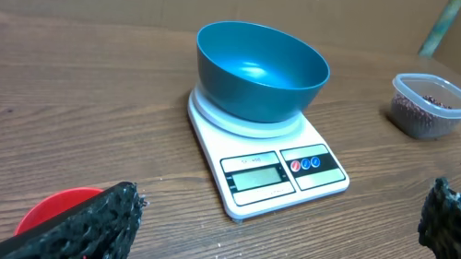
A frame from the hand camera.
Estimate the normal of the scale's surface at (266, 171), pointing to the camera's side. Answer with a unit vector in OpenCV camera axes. (0.24, -0.67, -0.70)
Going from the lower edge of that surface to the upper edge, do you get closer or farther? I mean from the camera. farther
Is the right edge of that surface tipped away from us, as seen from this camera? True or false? true
